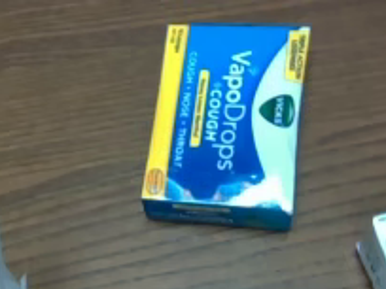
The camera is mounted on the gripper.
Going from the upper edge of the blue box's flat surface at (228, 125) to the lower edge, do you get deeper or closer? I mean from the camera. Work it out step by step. Normal (right, down, forward): x=-0.07, y=-0.48, z=-0.87
Result: closer
